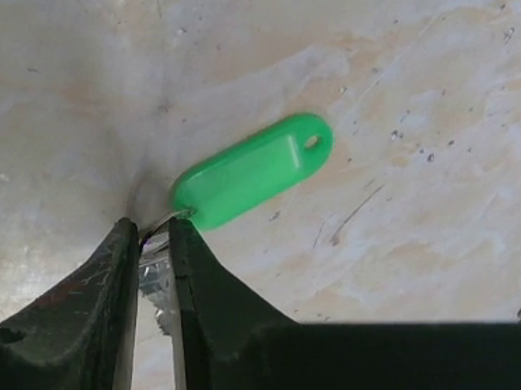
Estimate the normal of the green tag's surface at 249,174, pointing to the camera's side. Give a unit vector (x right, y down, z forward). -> (0.43, 0.58, -0.69)
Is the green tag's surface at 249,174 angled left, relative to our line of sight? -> no
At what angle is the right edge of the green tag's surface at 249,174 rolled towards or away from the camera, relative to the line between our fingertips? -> away by 17 degrees
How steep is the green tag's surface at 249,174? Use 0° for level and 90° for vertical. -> 3 degrees
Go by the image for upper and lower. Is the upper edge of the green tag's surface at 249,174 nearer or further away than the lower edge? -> nearer
